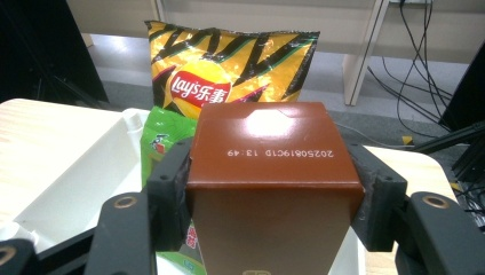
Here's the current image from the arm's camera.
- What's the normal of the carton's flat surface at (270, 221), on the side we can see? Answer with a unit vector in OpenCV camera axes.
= x=-0.01, y=0.59, z=-0.81
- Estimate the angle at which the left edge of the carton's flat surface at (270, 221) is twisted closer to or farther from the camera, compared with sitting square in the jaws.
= farther from the camera by 1 degree
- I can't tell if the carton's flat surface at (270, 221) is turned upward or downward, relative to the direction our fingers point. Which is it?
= downward
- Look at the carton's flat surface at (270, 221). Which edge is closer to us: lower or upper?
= the upper edge
